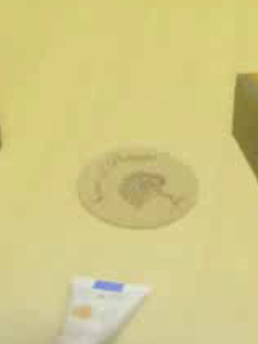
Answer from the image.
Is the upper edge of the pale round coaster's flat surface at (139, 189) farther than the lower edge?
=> yes
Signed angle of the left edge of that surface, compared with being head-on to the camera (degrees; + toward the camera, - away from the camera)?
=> 6
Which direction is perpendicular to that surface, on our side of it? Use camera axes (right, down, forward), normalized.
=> [0.08, -0.53, -0.84]
